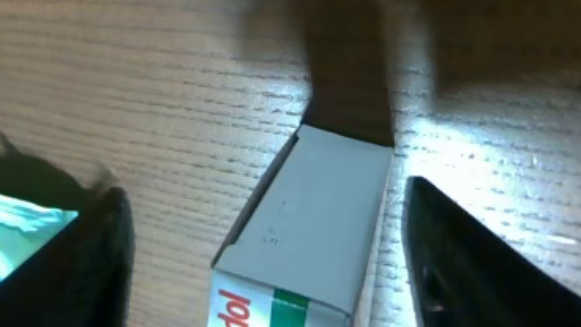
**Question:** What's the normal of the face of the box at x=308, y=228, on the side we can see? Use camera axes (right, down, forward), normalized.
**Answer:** (0.14, -0.82, -0.55)

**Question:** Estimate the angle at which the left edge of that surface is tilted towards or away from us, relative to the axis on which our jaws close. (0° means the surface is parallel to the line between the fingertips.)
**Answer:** Towards us by 6 deg

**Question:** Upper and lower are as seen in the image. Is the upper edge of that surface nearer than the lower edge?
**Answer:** No

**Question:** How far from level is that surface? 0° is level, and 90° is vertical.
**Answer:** 89 deg

